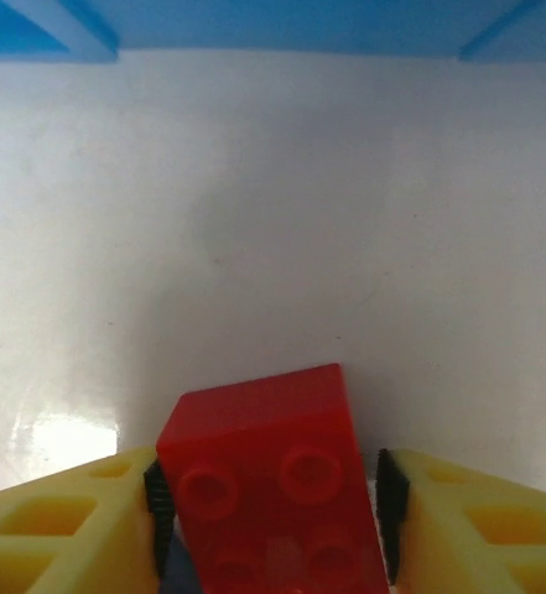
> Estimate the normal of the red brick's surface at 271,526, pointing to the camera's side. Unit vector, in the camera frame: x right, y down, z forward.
x=-0.06, y=0.21, z=-0.98
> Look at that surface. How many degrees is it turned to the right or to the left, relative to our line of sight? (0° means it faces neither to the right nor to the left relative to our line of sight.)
left by 4°
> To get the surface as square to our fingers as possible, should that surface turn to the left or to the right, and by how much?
turn it right by 3°
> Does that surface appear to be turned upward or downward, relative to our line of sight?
down
